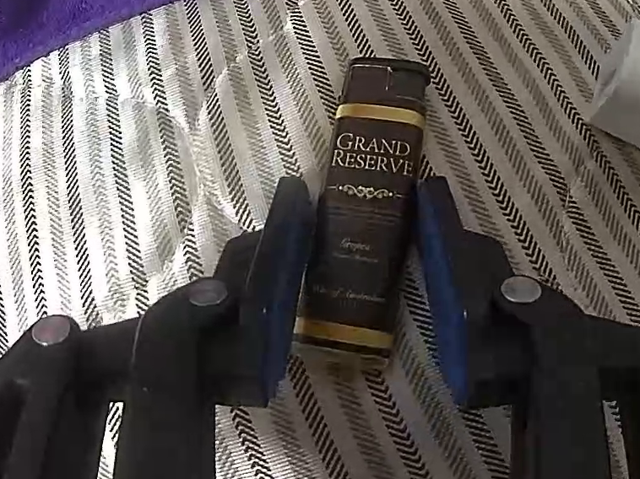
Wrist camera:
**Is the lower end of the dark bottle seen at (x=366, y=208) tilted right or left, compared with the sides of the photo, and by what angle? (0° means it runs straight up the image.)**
left by 8 degrees

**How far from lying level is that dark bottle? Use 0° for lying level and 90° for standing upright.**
4 degrees

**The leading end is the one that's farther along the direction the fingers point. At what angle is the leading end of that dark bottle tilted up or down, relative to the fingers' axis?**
up by 44 degrees

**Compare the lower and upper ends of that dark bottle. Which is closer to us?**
the lower end

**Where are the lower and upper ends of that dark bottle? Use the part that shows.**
(x=343, y=356) and (x=387, y=57)

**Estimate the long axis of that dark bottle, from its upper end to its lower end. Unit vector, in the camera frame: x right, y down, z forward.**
x=-0.17, y=0.97, z=-0.18

